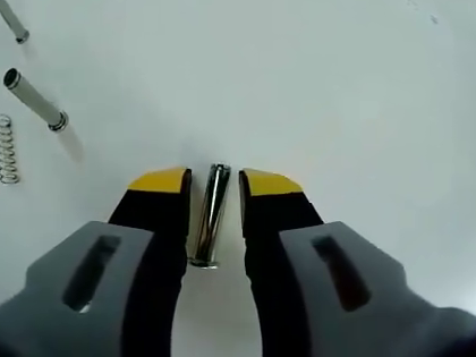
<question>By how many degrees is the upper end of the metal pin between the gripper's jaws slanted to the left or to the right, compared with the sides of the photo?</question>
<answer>11° right.</answer>
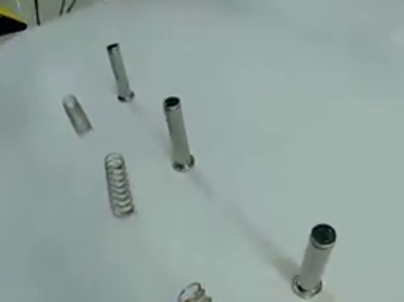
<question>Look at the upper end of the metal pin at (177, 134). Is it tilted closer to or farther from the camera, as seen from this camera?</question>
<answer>Closer.</answer>
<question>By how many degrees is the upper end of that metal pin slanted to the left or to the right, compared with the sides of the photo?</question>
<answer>11° left.</answer>
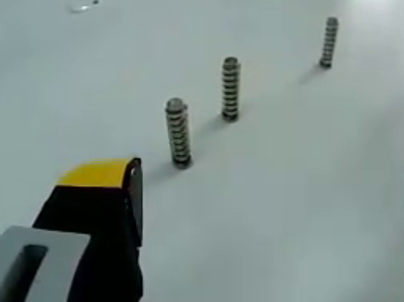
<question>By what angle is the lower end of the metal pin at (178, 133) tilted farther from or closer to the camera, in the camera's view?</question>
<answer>44° farther.</answer>
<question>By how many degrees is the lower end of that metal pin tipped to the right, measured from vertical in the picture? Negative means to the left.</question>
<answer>6</answer>
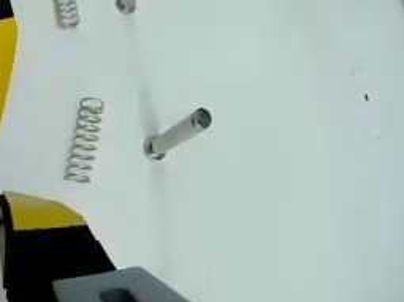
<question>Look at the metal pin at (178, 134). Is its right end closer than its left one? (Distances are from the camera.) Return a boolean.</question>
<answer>True</answer>
